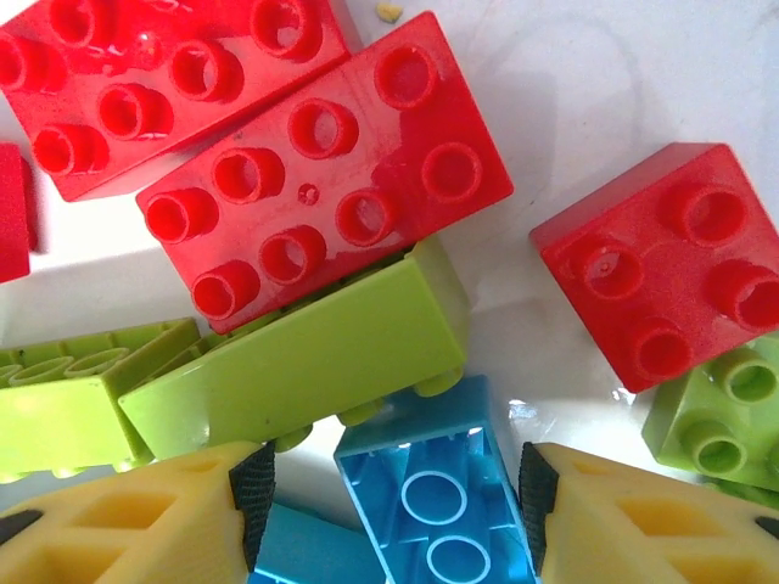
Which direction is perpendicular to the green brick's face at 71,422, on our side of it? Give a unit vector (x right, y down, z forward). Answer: [-0.17, 0.29, -0.94]
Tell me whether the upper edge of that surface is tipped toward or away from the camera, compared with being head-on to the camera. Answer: toward
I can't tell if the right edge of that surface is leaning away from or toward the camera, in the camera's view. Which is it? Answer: toward
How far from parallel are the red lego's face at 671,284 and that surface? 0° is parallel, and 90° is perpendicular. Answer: 2 deg
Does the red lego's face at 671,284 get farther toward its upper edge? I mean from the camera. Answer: no
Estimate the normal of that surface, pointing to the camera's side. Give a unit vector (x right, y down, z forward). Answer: [-0.21, 0.29, -0.93]
